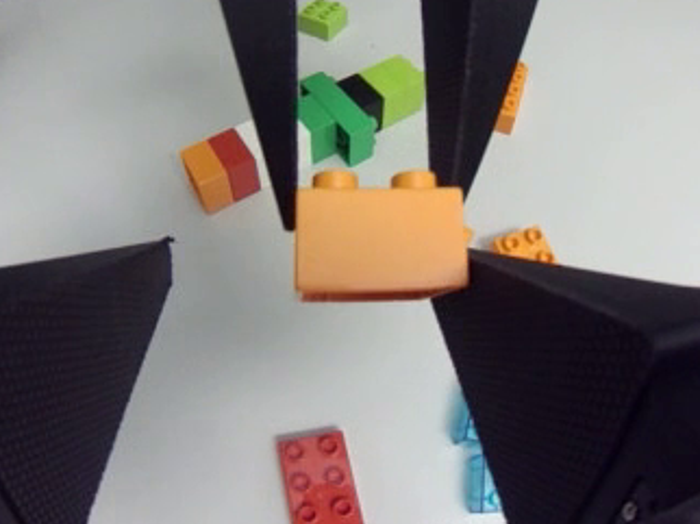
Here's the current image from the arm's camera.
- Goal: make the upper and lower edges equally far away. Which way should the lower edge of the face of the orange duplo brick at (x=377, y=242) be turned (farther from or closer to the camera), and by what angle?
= turn it 8 degrees farther from the camera
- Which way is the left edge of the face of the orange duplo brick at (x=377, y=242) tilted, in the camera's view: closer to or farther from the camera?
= closer
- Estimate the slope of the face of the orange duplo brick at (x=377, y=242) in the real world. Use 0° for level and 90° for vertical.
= 22 degrees
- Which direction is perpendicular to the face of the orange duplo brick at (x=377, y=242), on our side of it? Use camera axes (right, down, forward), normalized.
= x=0.10, y=-0.11, z=-0.99
